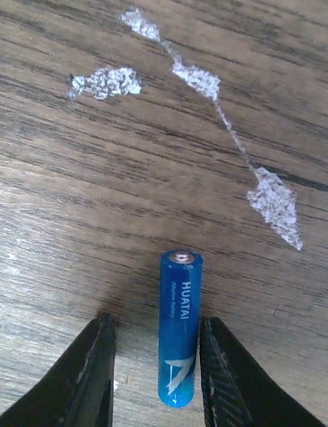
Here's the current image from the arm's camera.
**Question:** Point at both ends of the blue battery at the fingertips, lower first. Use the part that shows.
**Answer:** (174, 407) and (183, 250)

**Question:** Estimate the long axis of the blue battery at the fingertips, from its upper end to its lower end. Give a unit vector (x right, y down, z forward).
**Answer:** (-0.04, 0.96, 0.27)

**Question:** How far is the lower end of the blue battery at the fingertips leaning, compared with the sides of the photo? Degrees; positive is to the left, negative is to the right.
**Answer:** 3

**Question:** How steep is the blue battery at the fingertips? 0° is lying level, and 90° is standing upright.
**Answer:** 2°.

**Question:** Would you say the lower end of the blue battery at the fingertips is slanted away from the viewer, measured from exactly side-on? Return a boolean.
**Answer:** True

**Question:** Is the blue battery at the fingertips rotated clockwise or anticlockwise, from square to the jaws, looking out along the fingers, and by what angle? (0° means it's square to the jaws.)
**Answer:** 2° clockwise.

